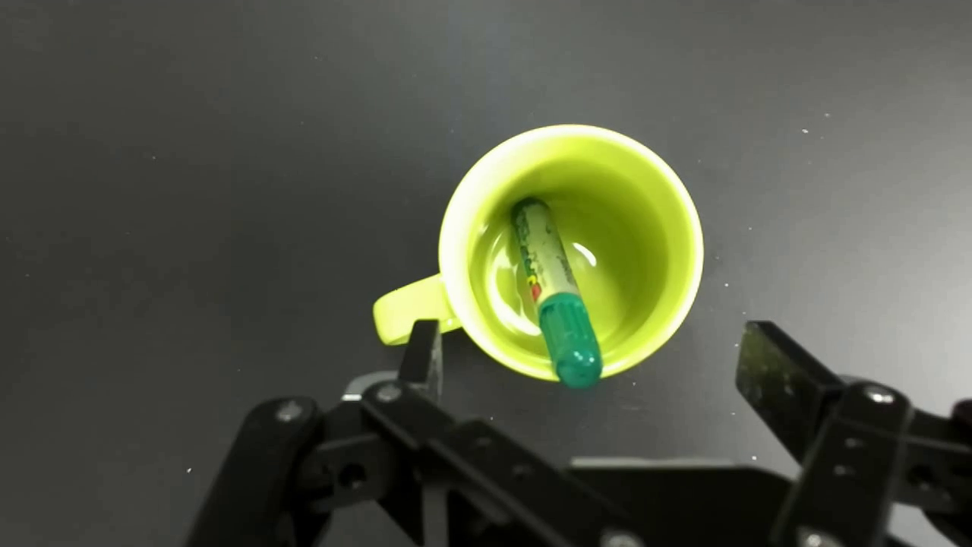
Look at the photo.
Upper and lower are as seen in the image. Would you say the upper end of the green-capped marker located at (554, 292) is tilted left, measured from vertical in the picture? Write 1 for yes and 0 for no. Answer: 1
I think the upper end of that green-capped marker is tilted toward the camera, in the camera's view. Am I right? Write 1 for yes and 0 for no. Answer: 0
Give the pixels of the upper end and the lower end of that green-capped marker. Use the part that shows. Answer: (524, 199) and (586, 387)
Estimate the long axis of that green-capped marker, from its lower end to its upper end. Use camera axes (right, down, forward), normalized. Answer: x=-0.08, y=-0.53, z=0.84
